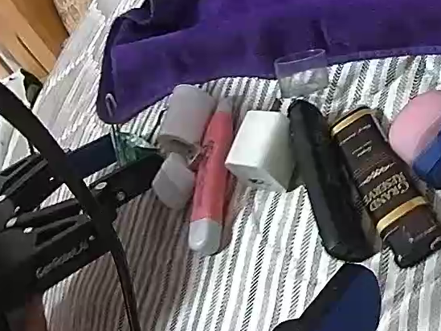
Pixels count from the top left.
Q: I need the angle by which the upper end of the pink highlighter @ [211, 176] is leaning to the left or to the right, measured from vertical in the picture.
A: 7 degrees right.
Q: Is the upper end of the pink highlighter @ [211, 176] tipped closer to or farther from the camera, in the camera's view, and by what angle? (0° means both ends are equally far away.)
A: 31 degrees farther.
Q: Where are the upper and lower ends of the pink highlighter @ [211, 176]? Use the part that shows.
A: [224, 99] and [205, 254]
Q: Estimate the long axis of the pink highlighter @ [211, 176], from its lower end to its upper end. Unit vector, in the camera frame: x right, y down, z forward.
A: x=0.13, y=-0.84, z=0.52
